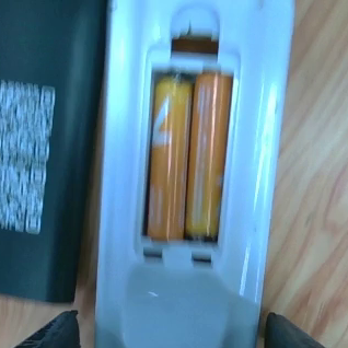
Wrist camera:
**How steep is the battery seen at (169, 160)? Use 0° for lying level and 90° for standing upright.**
3°

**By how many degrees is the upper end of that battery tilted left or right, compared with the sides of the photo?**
3° right

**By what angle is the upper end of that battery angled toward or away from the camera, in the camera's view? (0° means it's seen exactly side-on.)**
5° away from the camera

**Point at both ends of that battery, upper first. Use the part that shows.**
(174, 74) and (164, 240)

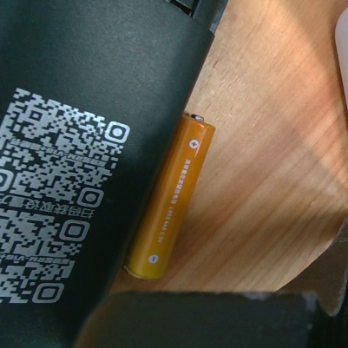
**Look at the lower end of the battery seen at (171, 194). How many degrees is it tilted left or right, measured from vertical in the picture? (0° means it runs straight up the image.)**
20° left

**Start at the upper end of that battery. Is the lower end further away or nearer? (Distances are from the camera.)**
further away

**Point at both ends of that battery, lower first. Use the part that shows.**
(140, 278) and (200, 116)

